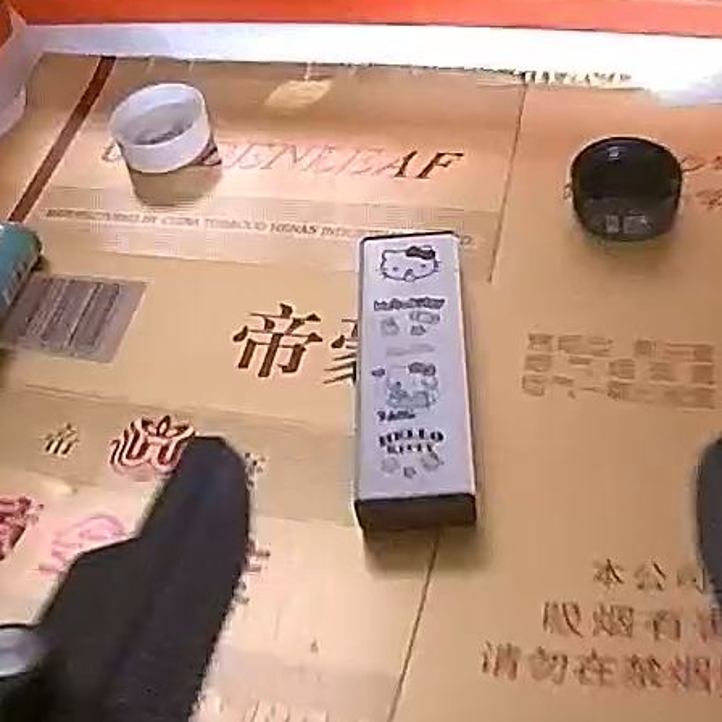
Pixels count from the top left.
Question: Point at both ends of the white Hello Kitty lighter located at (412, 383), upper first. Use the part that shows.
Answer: (411, 232) and (414, 534)

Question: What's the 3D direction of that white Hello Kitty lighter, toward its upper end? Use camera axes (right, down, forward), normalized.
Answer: (0.03, -0.78, 0.62)

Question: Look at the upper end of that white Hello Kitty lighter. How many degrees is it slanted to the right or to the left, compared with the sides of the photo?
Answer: 1 deg left.

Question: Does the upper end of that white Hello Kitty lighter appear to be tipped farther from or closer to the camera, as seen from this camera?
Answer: Farther.

